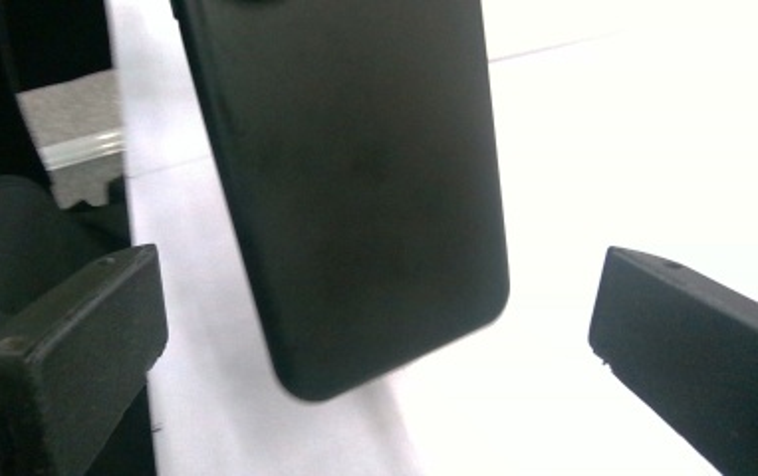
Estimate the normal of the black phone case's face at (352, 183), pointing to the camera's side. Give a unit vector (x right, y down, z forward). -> [0.40, 0.18, -0.90]
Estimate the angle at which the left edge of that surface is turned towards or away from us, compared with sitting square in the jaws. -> Towards us by 18 degrees.
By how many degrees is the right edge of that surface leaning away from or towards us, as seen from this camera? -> Away from us by 20 degrees.
